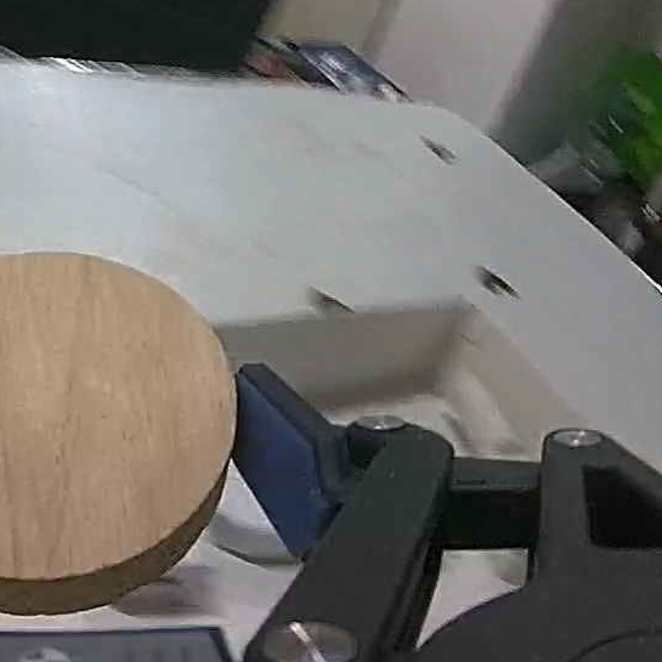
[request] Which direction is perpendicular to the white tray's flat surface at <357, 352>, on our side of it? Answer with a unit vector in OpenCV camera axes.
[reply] (0.61, 0.52, -0.60)
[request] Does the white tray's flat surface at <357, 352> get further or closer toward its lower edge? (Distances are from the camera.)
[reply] Further.
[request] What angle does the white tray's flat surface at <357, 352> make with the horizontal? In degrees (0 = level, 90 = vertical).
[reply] 79 degrees.
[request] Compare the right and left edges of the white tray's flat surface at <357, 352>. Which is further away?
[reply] Right.
